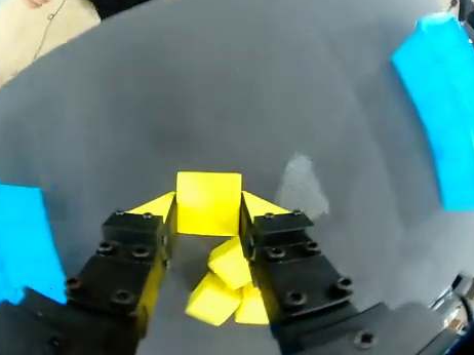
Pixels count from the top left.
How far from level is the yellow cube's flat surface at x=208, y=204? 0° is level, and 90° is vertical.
3 deg
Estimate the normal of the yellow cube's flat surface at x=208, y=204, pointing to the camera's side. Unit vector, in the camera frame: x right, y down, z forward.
(0.08, 0.03, -1.00)
